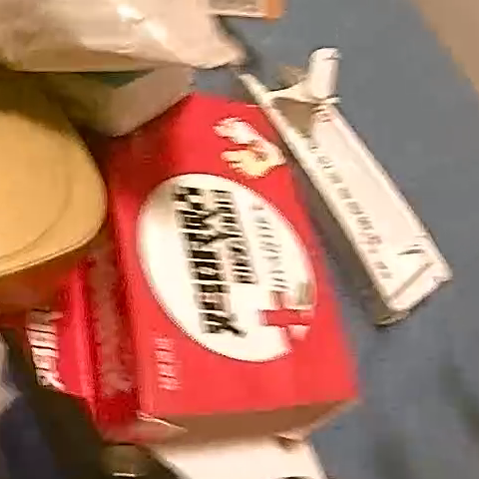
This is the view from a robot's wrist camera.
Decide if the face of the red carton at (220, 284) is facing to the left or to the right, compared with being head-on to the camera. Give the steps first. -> Normal (right, down, forward): x=0.55, y=-0.52, z=-0.66
Result: Right
